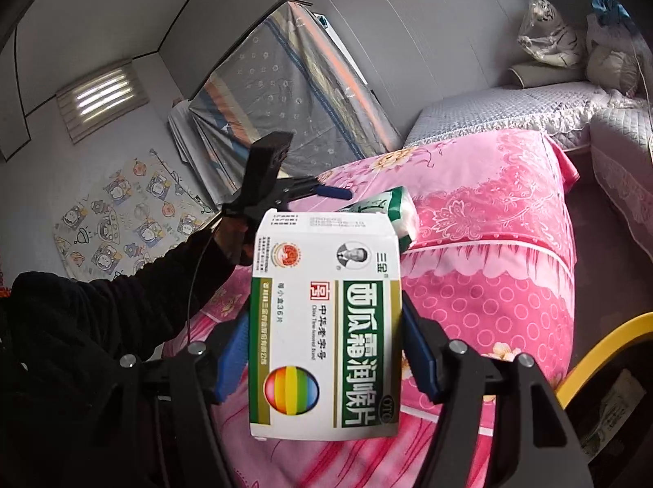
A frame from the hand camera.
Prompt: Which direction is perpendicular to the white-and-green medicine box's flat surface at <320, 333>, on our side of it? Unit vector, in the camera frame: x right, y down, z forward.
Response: (0.03, -0.32, -0.95)

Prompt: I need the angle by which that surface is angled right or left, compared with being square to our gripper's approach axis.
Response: 2 deg right

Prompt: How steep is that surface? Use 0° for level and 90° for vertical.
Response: 49 deg

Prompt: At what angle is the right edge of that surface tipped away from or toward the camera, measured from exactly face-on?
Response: 0 deg

